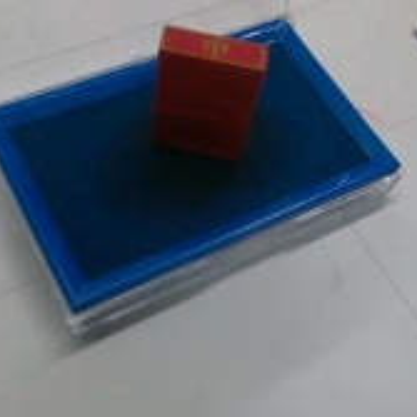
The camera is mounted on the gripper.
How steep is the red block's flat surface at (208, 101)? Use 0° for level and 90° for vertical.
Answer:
90 deg
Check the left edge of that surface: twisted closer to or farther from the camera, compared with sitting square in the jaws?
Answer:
farther
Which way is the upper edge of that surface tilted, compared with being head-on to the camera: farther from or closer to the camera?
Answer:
closer
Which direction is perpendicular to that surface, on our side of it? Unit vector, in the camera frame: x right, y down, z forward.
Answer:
[-0.14, 0.82, -0.56]
